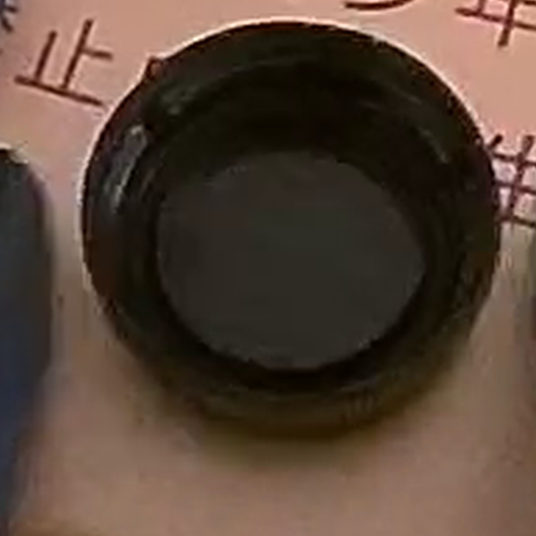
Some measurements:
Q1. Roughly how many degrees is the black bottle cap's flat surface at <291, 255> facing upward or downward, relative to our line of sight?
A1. upward by 2°

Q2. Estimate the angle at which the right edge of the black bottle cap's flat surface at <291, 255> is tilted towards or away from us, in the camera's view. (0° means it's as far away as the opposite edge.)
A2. towards us by 5°

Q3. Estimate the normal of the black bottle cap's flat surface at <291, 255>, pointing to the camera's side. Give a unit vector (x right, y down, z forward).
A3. [-0.10, -0.03, -0.99]

